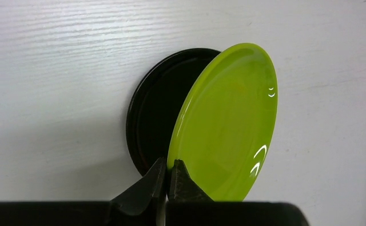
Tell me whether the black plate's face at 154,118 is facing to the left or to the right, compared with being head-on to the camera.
Right.
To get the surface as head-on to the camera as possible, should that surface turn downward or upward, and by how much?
Turn it 10 degrees up.
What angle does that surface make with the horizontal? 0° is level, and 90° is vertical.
8 degrees.
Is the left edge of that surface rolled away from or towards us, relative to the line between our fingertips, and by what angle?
30 degrees towards.
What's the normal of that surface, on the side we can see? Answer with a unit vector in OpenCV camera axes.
x=0.50, y=0.15, z=-0.85
